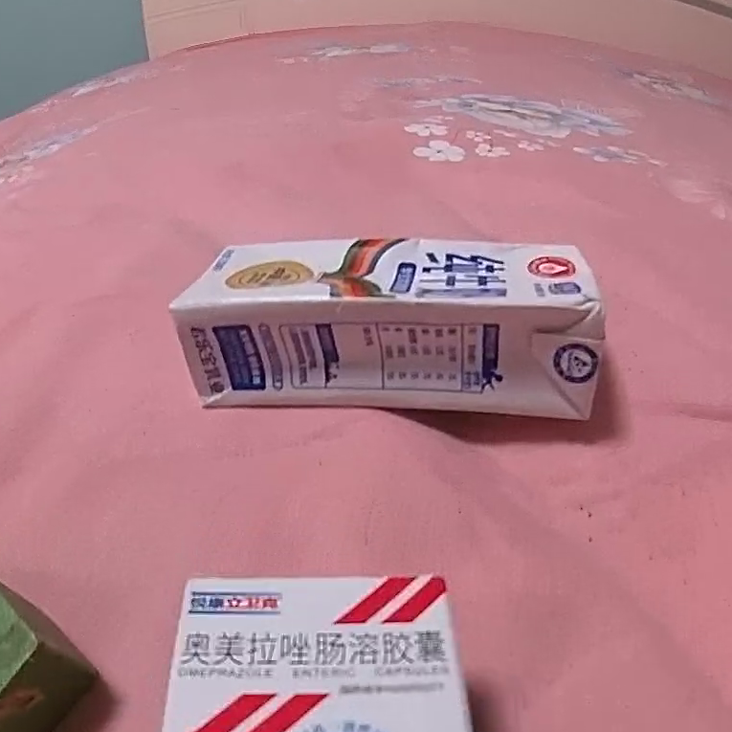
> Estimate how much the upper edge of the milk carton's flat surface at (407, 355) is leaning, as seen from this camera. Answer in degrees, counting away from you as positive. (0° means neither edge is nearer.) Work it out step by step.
Normal (right, down, forward): [-0.17, 0.41, -0.90]
Result: -23
